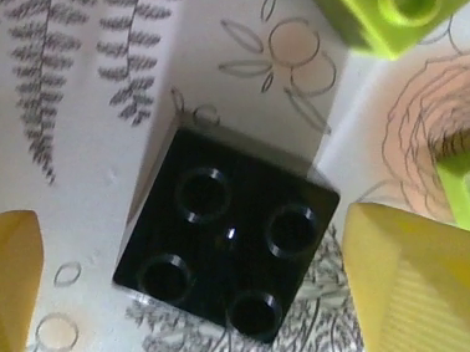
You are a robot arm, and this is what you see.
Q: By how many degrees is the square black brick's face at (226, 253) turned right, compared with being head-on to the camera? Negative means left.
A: 4
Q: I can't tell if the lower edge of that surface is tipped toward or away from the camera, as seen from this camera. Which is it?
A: Away
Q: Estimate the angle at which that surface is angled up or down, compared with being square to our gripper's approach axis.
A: Up by 25°
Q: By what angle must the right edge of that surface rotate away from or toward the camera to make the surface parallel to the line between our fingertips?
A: Turn it away from the camera by 1°
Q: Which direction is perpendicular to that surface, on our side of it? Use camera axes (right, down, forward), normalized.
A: (0.08, 0.26, -0.96)
